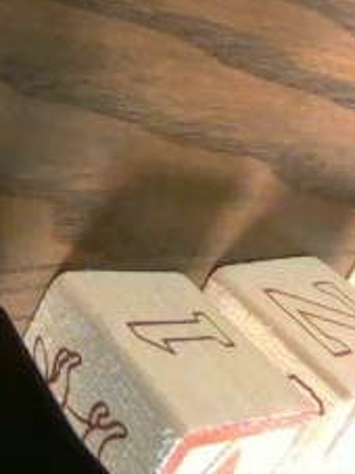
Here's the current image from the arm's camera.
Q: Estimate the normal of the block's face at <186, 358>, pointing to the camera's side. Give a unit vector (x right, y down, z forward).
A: x=0.40, y=-0.83, z=-0.39
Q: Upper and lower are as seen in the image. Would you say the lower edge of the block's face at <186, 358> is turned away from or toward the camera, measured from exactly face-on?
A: Toward
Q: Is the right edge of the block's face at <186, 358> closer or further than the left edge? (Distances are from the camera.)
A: Further
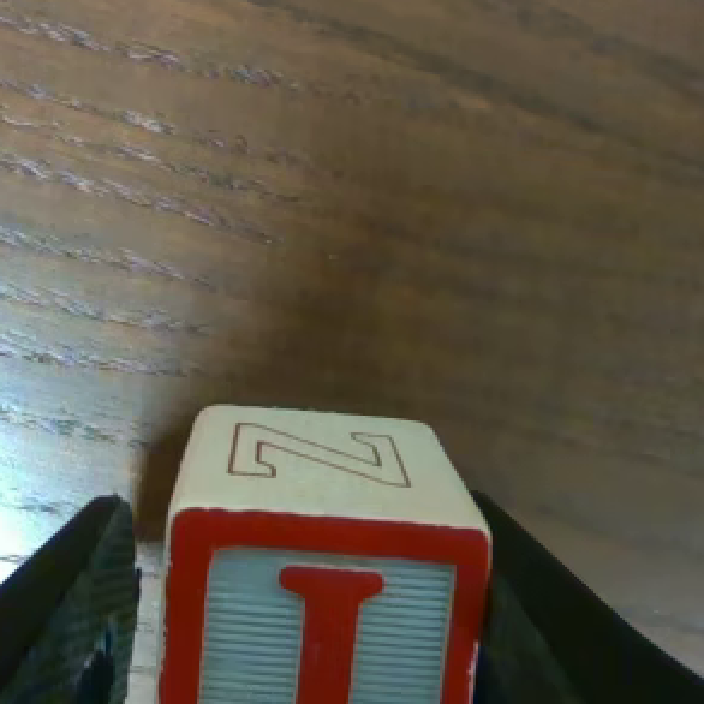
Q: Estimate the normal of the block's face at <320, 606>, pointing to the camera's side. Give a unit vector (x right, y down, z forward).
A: x=0.11, y=0.22, z=-0.97
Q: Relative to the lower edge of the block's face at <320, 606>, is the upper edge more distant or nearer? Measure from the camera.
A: Nearer
